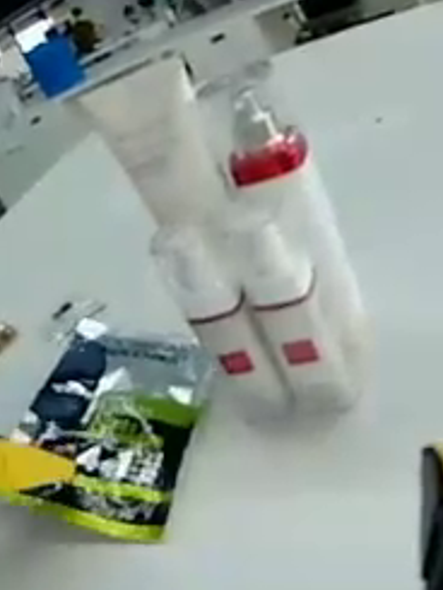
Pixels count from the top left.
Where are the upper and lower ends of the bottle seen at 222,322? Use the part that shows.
169,225 and 274,418

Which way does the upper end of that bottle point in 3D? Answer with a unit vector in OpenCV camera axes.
[-0.41, -0.78, -0.47]

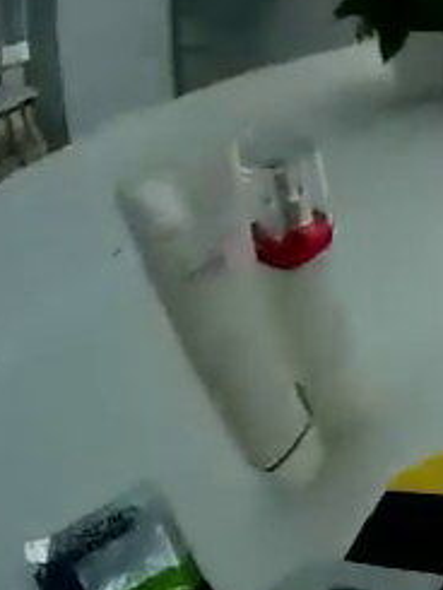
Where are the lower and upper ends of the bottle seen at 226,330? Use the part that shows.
309,480 and 166,170

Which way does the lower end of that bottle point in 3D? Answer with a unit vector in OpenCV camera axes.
[0.35, 0.79, 0.51]

